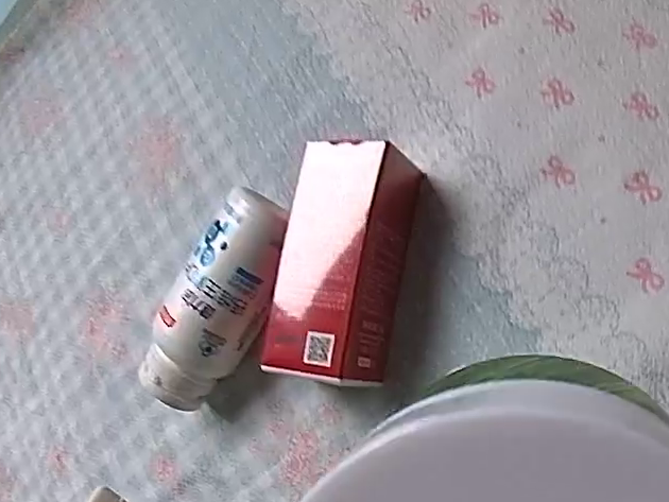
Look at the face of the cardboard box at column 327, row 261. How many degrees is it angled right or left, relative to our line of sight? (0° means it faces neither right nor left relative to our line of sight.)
29 degrees left
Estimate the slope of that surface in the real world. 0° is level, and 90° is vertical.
1 degree
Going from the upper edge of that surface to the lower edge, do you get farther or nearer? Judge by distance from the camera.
nearer
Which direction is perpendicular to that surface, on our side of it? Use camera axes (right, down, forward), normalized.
x=-0.47, y=-0.23, z=-0.85
